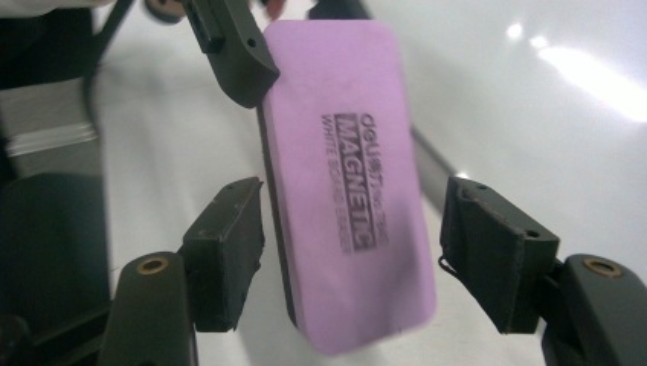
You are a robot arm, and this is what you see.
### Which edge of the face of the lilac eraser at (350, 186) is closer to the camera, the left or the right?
Left.

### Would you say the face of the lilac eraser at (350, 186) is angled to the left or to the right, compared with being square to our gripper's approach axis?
Right.

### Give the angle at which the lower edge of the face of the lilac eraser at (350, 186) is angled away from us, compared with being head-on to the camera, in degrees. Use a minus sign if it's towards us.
-5

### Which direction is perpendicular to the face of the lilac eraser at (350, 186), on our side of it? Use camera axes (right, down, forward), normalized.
x=0.29, y=-0.09, z=-0.95

